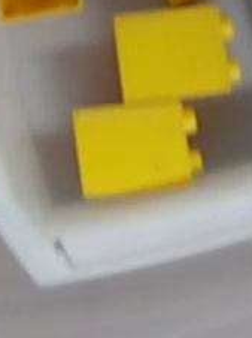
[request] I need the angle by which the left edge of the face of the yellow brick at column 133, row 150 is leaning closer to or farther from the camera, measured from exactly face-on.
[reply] 2° closer to the camera
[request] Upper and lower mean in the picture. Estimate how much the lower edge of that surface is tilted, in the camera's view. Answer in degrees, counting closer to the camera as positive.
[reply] -5
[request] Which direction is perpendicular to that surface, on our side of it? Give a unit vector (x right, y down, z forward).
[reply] [0.03, 0.12, -0.99]
